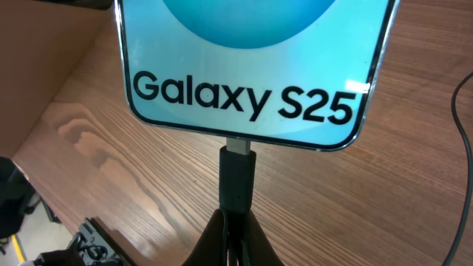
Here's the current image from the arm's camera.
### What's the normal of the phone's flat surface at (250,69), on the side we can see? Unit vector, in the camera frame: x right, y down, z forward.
[-0.18, 0.38, -0.91]

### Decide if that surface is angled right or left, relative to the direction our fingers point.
Left.

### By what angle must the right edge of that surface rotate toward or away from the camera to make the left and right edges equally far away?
Turn it away from the camera by 7 degrees.

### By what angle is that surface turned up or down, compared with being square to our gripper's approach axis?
Up by 2 degrees.

